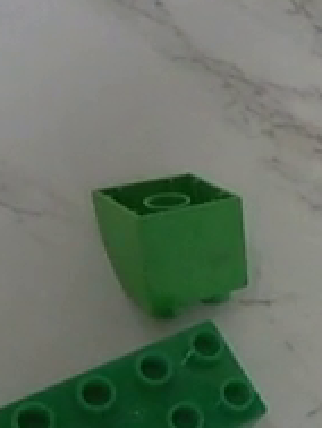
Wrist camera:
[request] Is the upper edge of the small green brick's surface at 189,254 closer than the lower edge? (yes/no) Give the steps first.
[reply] Normal (right, down, forward): x=0.43, y=0.25, z=-0.87
Result: yes
